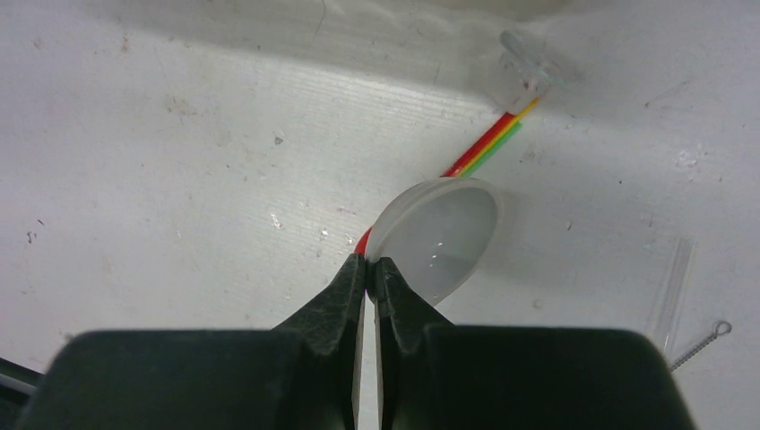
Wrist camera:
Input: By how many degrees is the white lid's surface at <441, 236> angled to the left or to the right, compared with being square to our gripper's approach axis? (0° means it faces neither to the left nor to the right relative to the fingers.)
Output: Right by 19 degrees
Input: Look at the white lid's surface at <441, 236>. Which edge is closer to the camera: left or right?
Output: Left
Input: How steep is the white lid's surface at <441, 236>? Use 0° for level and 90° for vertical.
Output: 31 degrees
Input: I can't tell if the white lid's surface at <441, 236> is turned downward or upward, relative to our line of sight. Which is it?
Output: Down
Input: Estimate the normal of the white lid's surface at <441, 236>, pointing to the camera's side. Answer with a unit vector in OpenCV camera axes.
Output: x=0.31, y=0.40, z=-0.86
